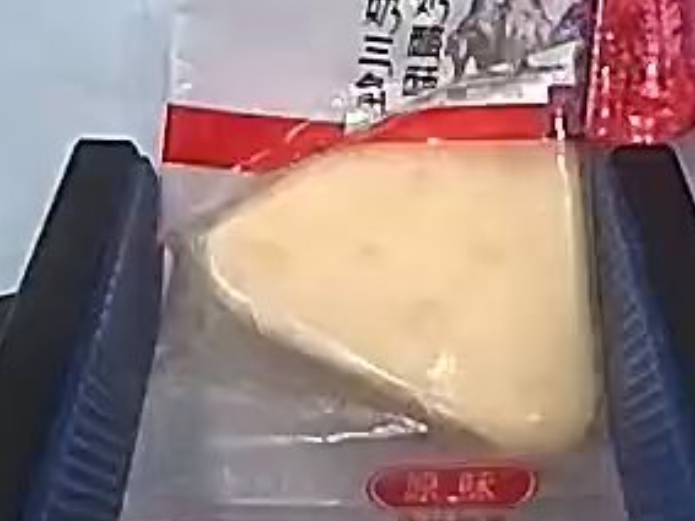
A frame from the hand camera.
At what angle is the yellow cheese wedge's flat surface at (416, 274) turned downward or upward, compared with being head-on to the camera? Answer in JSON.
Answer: {"direction": "up", "degrees": 18}
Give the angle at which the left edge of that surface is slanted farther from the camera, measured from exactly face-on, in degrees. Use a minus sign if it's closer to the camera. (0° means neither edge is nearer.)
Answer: 0
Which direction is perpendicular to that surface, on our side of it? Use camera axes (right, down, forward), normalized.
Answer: [-0.03, -0.32, -0.95]
